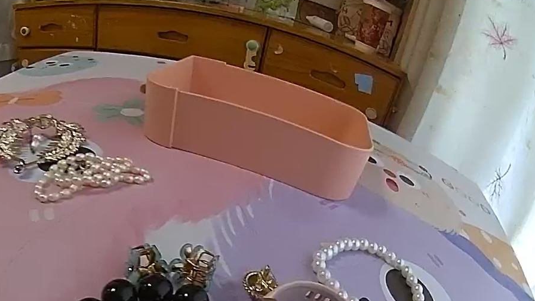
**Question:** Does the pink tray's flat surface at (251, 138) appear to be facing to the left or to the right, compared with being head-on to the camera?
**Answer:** Left.

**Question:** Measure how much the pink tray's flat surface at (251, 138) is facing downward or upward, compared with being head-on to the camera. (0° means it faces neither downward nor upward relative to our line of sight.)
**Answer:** 21° down.

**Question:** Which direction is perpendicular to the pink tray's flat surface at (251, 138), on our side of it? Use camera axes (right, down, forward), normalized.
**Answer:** [-0.17, 0.38, -0.91]

